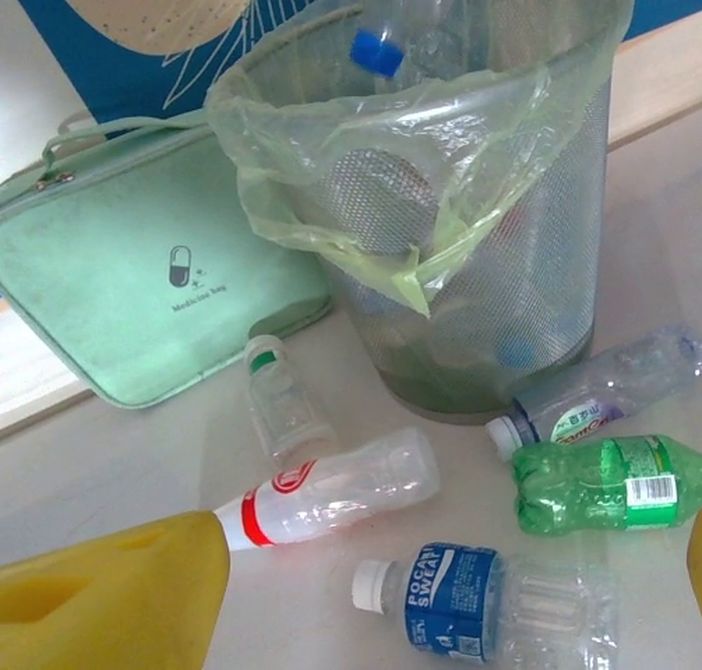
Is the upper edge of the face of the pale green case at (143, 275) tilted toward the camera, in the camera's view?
yes
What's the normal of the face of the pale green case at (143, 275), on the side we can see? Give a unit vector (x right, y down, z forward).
[0.39, 0.50, -0.77]
